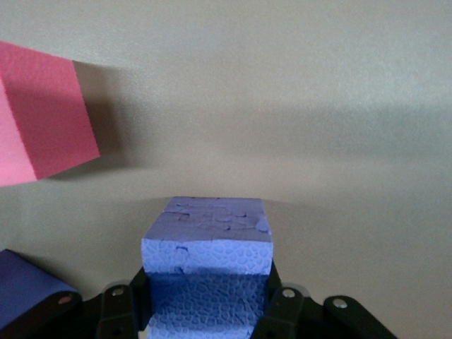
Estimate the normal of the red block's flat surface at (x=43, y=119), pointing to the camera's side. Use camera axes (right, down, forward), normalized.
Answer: [0.98, -0.17, -0.06]
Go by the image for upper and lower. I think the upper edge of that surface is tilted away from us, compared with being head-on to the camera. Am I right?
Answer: yes
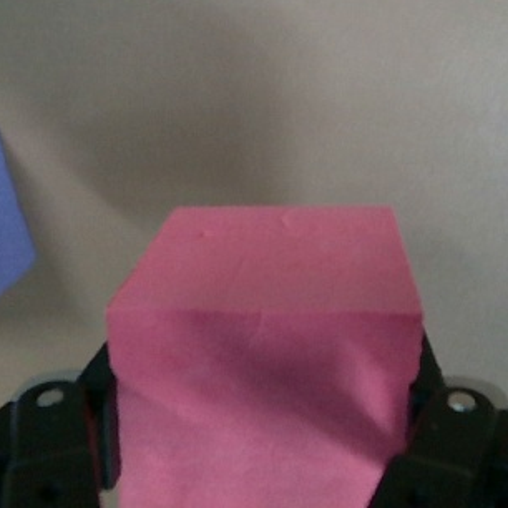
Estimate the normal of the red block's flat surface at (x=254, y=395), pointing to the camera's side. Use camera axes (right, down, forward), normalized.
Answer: [-0.10, 0.39, -0.91]
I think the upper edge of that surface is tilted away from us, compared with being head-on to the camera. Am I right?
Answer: no
